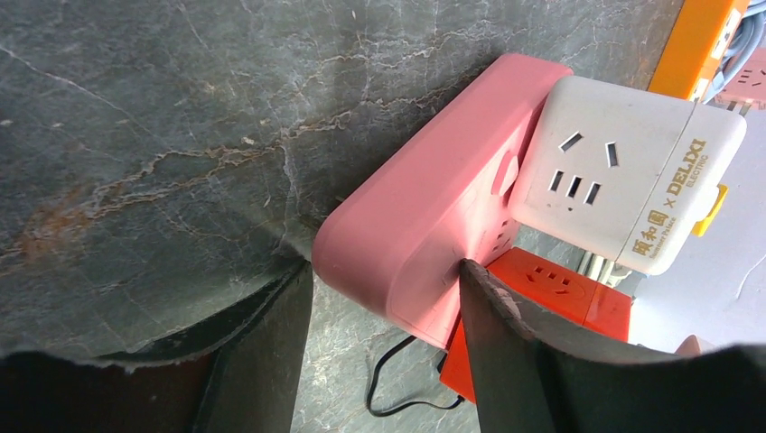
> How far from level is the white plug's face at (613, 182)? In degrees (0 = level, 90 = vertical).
77°
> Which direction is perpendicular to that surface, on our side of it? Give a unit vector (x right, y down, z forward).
x=-0.57, y=0.17, z=-0.80
